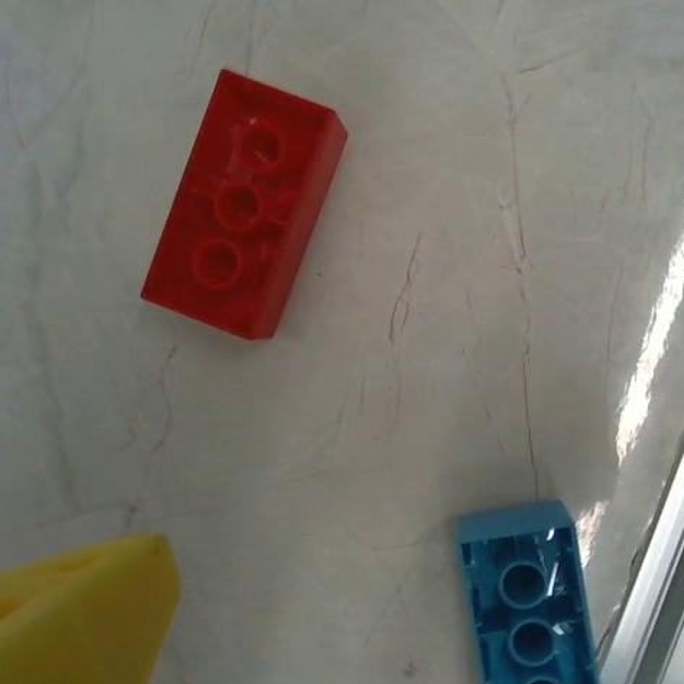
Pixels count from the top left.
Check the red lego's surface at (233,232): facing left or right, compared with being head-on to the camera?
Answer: left
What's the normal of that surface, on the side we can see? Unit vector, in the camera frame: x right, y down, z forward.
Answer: x=-0.21, y=0.02, z=-0.98
